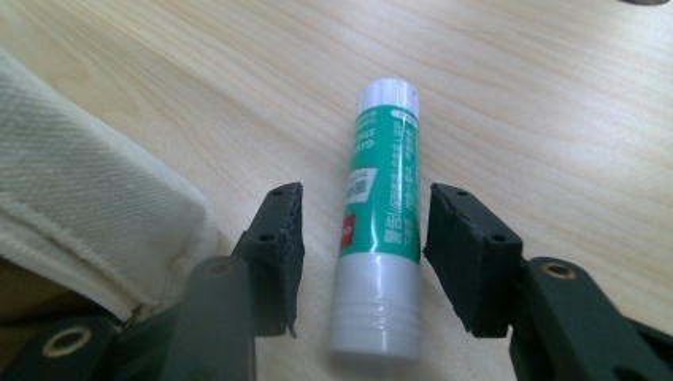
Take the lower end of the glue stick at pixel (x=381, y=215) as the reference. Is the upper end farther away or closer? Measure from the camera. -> farther away
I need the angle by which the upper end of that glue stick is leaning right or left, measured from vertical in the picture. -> right by 5°
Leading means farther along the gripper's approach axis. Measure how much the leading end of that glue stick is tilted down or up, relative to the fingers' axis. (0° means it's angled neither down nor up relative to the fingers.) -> up by 43°
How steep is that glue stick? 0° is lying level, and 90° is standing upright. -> 2°
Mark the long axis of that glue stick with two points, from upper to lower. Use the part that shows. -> (x=393, y=80) and (x=368, y=357)
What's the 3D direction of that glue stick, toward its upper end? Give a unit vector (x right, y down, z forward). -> [0.14, -0.87, 0.48]
